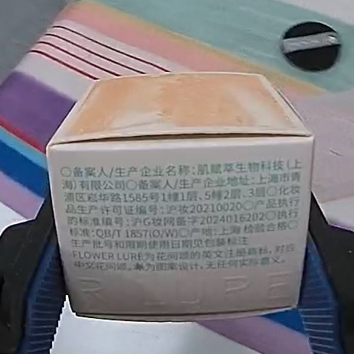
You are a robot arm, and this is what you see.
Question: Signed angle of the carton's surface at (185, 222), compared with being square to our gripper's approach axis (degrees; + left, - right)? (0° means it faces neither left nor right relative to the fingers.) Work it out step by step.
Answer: Normal (right, down, forward): [0.01, 0.36, -0.93]
Fingers: [-0.01, -0.48, 0.88]
Result: 0

